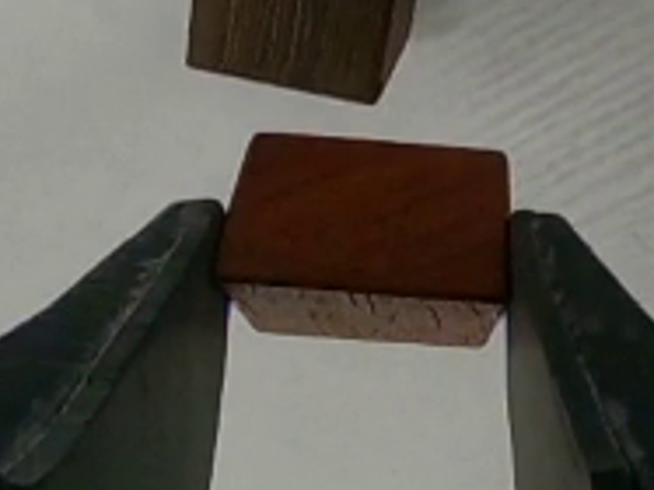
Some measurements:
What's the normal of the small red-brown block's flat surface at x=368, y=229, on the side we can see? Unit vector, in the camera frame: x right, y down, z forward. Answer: [-0.06, -0.64, -0.76]
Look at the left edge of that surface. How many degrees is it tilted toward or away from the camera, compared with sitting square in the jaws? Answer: Away by 1°.
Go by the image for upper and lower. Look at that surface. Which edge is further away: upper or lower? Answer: Upper.
